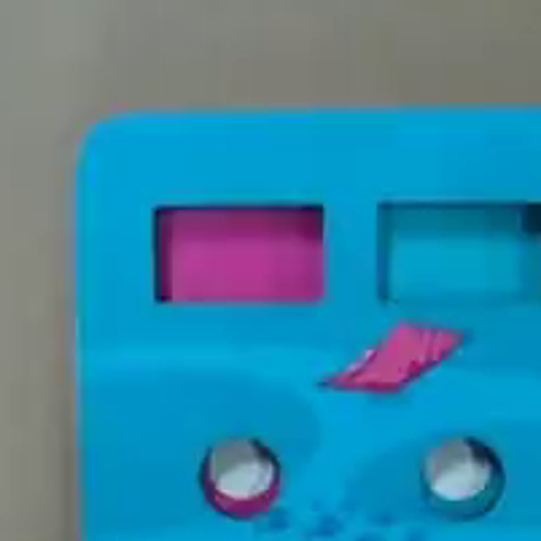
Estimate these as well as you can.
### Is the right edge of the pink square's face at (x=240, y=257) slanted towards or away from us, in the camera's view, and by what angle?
7° towards

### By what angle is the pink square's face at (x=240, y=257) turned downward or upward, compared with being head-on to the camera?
6° up

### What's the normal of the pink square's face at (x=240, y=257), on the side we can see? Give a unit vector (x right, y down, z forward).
x=-0.10, y=-0.09, z=-0.99

